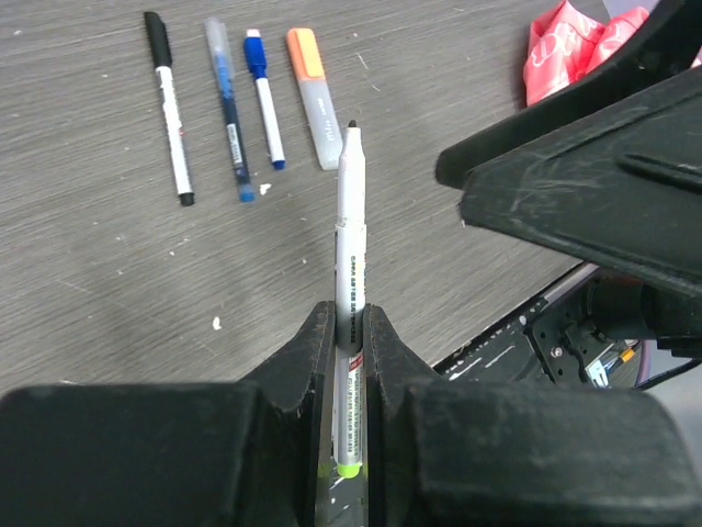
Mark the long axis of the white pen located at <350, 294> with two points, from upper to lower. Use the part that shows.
<352, 121> and <348, 477>
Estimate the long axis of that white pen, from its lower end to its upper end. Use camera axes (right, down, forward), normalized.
(0.01, -0.96, -0.29)
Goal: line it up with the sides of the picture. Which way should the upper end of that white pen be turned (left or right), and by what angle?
Turn it left by 1 degree.
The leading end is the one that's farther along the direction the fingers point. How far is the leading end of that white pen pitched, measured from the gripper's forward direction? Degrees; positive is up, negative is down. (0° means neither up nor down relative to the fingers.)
57
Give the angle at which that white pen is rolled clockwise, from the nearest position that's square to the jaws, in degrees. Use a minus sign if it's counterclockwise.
0
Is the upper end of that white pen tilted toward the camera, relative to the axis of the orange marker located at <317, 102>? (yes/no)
Yes.
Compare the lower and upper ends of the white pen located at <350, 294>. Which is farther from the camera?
The lower end.
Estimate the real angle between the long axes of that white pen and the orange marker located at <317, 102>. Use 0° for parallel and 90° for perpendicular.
23 degrees.
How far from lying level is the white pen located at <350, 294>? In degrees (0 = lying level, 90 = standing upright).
24 degrees.
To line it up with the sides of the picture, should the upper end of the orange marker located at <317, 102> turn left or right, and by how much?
Turn it right by 15 degrees.
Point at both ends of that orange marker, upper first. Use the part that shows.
<297, 27> and <335, 169>
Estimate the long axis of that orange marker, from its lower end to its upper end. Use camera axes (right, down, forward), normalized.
(-0.26, -0.96, 0.00)
